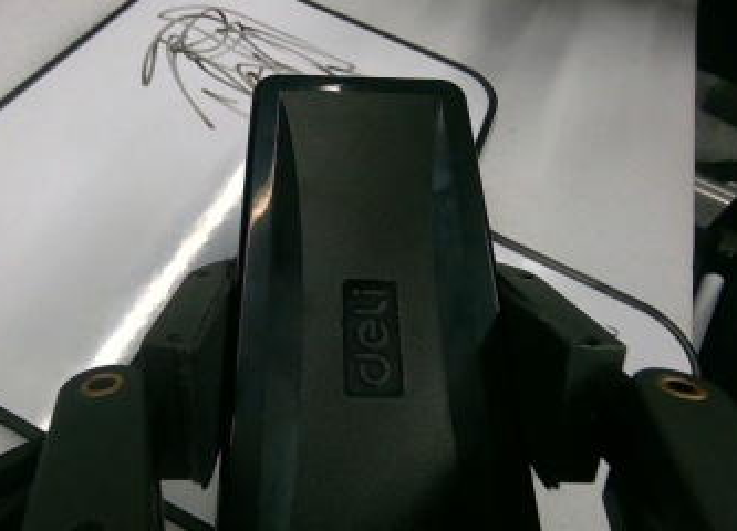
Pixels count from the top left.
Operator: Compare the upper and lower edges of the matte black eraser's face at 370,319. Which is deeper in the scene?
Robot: upper
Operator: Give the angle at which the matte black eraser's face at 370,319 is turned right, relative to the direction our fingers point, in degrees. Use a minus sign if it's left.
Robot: 5
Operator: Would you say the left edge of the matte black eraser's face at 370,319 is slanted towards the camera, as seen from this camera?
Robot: yep
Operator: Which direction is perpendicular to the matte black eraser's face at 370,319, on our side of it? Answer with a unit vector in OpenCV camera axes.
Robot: x=0.16, y=-0.43, z=-0.89
